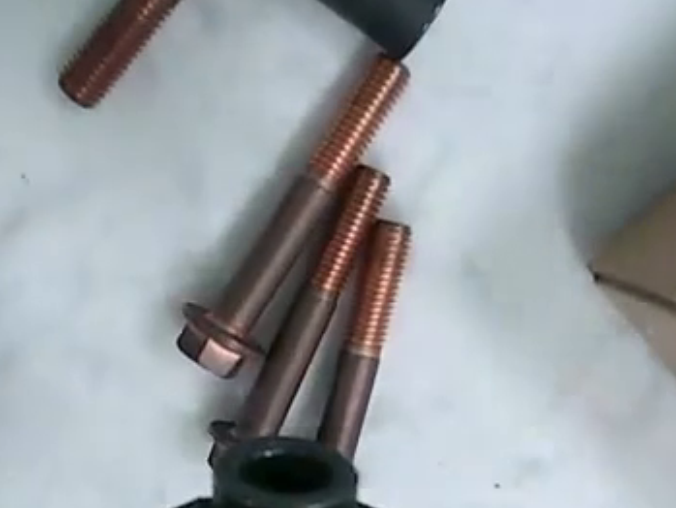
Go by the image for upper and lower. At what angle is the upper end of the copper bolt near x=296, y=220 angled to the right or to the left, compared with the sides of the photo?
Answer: to the right by 33 deg
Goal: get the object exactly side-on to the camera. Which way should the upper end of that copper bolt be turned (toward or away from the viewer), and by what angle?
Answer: turn it away from the viewer by 1 deg
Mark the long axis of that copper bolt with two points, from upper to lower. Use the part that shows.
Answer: x=398, y=61 and x=202, y=366
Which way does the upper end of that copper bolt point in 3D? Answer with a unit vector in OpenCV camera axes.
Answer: [0.56, -0.83, -0.02]
